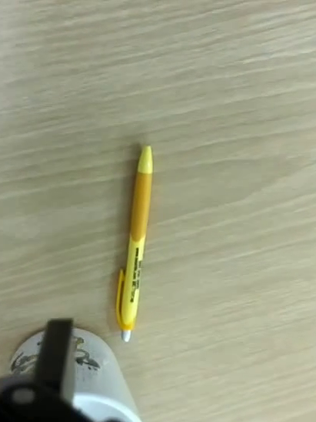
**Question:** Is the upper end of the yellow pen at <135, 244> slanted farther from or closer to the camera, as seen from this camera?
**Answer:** Closer

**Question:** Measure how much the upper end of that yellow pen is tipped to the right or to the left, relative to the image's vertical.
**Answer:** 8 degrees right

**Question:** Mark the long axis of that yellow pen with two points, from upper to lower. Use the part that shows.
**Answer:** <149, 146> and <122, 341>

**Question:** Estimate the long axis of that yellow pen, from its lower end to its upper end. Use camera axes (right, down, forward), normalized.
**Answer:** (0.14, -0.92, -0.36)

